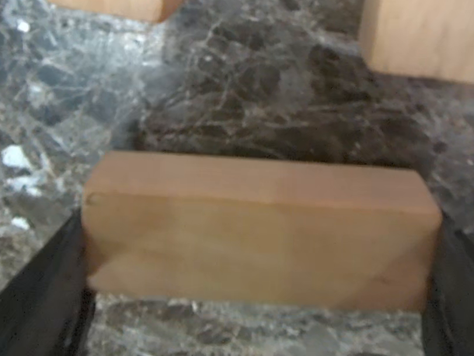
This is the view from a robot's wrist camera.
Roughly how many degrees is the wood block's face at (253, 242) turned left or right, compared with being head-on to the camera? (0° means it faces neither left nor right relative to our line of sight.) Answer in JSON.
{"direction": "left", "degrees": 2}
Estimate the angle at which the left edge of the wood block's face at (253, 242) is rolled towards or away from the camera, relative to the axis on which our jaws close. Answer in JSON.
{"direction": "away", "degrees": 1}
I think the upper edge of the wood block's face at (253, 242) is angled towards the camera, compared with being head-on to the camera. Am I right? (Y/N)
Y
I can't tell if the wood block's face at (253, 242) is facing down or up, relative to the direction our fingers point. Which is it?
Up
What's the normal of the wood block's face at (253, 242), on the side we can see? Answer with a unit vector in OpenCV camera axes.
x=-0.06, y=0.56, z=-0.83
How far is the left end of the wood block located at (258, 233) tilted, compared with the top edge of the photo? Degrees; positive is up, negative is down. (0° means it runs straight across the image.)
4
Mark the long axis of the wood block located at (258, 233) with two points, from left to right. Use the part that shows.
(77, 219) and (445, 248)
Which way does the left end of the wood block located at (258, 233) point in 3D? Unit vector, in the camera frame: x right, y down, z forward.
x=-1.00, y=-0.08, z=0.02
